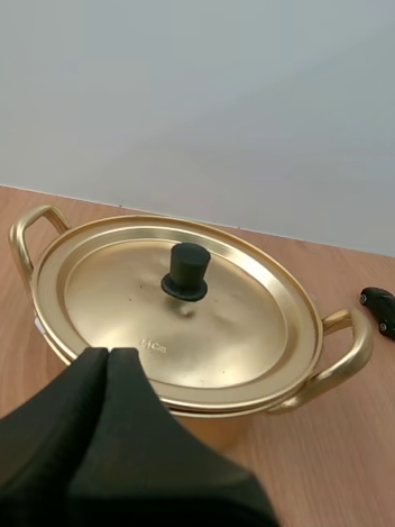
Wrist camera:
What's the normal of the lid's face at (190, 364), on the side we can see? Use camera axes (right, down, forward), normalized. x=0.23, y=-0.81, z=-0.53
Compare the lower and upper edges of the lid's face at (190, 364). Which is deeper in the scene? The upper edge
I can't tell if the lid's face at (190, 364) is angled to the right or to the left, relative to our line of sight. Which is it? To the right
